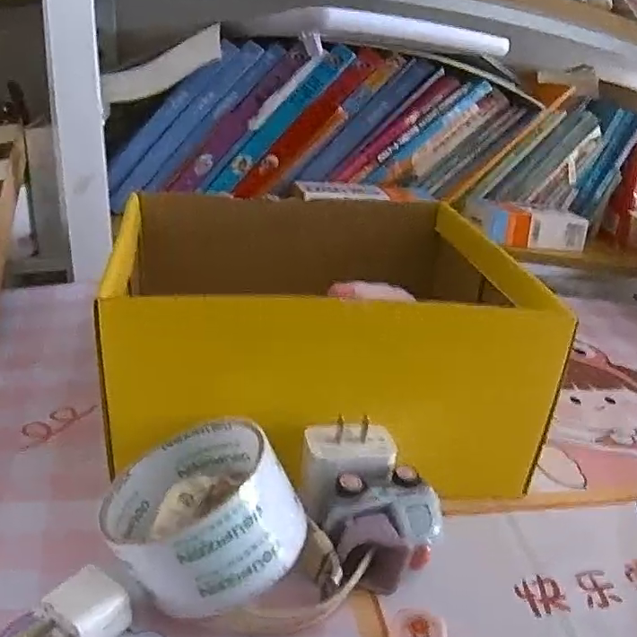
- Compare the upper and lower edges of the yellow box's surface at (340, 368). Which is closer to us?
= Upper.
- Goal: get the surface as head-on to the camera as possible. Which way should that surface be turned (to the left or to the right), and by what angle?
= Turn it left by 12 degrees.
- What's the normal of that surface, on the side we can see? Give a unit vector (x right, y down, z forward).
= x=0.16, y=0.42, z=-0.89
